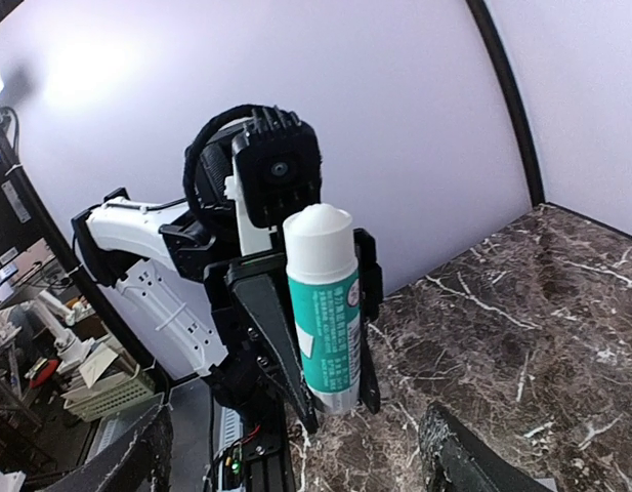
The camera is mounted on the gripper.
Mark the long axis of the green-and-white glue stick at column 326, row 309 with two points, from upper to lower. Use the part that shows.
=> column 313, row 204 and column 337, row 414
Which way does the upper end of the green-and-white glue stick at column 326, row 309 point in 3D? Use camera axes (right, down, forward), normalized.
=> [-0.12, -0.91, -0.39]
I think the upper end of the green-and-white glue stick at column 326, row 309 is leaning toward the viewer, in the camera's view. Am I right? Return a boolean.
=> true
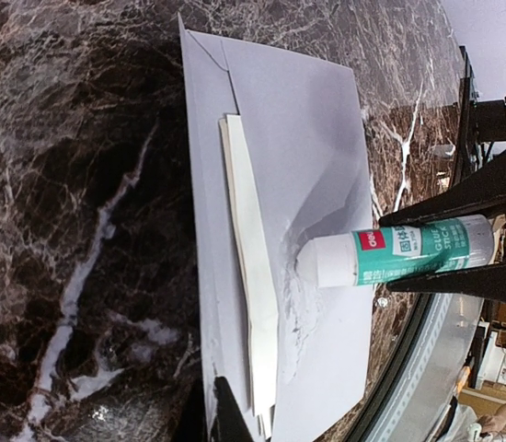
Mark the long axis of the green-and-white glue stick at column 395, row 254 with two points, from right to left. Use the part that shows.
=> column 493, row 236 and column 296, row 267
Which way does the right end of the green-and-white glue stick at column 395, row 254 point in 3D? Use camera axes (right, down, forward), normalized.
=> [0.99, -0.13, -0.11]
